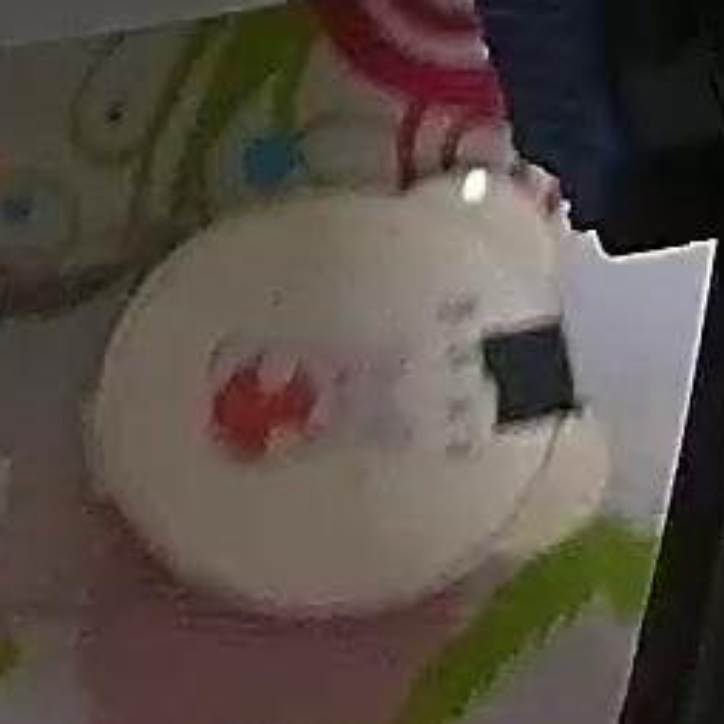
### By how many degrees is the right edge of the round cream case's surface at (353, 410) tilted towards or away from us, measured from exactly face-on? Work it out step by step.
Normal (right, down, forward): (0.06, -0.01, -1.00)
Result: 3° away.

